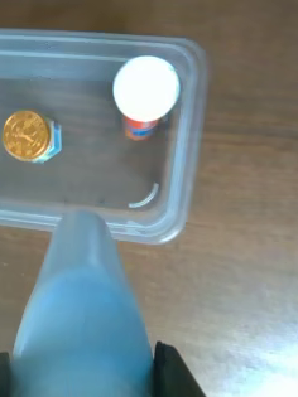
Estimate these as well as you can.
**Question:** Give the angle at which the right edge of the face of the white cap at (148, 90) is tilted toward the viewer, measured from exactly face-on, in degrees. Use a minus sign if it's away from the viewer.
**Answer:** 0

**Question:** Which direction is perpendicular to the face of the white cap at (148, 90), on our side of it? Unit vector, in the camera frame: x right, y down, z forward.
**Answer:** x=0.02, y=0.03, z=-1.00

